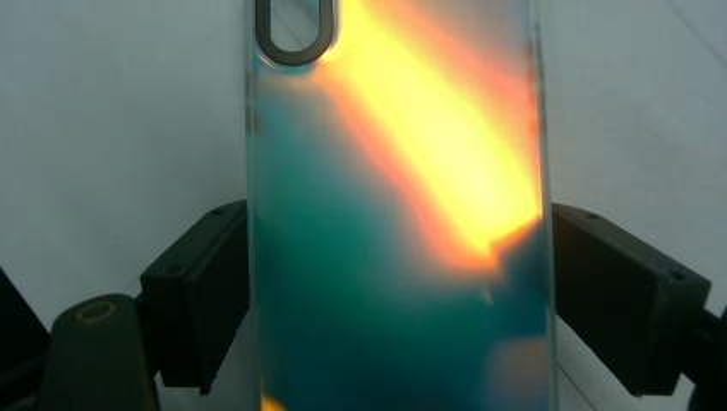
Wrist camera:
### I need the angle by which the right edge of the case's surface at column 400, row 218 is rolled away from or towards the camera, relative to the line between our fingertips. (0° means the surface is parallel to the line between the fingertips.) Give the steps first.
Normal (right, down, forward): (-0.02, -0.02, -1.00)
Line between the fingertips: (1.00, 0.01, 0.01)
Result: Towards by 2°

